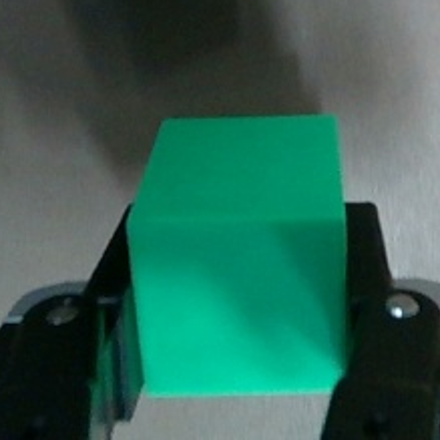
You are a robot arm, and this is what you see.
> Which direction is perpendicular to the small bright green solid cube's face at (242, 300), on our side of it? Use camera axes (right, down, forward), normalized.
[-0.12, 0.46, -0.88]
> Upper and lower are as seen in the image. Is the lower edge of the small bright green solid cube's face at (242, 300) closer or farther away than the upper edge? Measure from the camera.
farther away
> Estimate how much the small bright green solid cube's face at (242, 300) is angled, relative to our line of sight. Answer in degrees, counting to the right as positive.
-6
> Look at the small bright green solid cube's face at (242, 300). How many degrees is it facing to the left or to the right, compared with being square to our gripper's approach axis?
to the left by 2 degrees
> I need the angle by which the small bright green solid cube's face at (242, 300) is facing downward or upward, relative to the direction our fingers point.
downward by 2 degrees
